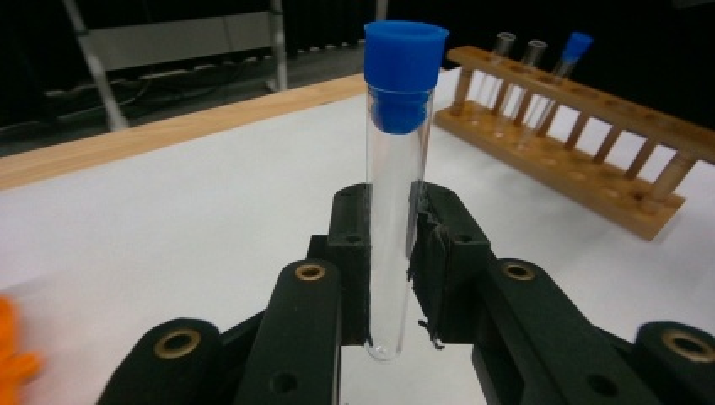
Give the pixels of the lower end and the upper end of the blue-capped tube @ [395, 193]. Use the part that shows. [383, 360] and [406, 21]
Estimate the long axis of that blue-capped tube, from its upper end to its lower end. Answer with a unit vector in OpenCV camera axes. x=0.00, y=0.84, z=0.55
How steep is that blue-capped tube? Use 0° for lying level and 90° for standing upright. 82 deg
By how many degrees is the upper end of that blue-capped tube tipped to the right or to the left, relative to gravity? Left by 5 deg
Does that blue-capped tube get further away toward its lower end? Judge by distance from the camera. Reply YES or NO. YES
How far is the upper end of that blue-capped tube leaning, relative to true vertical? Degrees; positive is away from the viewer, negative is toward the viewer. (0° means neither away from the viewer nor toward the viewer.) 6
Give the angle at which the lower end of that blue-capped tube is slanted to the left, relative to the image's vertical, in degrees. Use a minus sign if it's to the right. 4
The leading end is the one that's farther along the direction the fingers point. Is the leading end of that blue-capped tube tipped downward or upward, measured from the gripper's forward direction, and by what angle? Down by 75 deg
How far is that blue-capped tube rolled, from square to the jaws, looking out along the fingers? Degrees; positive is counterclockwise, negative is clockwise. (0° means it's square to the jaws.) 0
